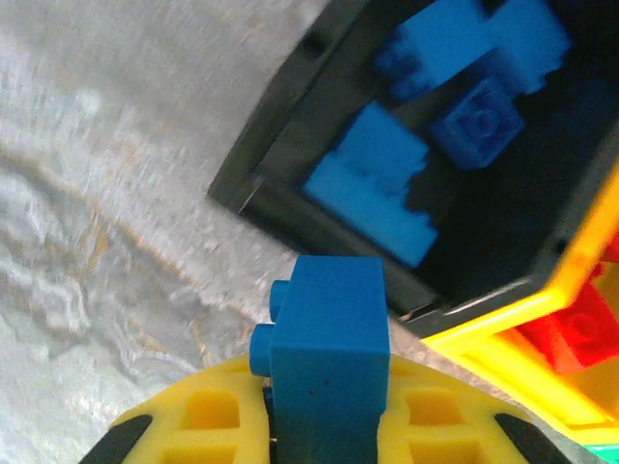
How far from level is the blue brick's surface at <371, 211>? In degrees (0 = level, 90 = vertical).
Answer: 3 degrees.
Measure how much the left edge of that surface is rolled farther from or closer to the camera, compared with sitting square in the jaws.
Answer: 16 degrees closer to the camera.
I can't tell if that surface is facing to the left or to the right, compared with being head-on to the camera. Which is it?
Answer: To the right.
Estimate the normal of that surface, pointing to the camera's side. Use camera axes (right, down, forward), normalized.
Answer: x=0.25, y=0.03, z=-0.97
